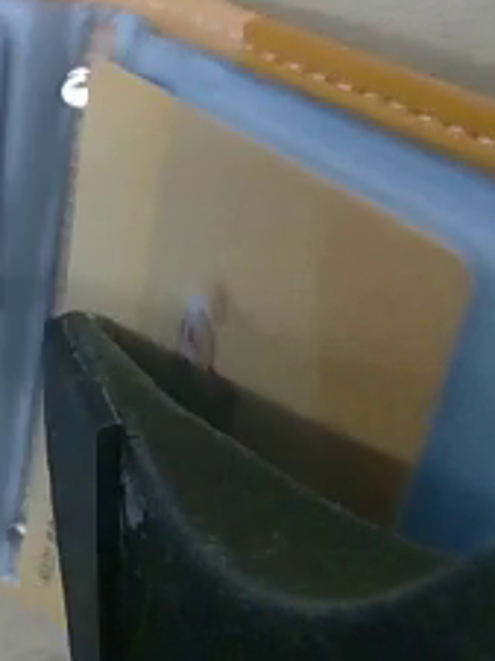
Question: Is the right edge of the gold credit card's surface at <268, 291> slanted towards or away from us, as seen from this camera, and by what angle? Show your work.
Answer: Normal (right, down, forward): [-0.59, 0.31, -0.74]
Result: 37° towards

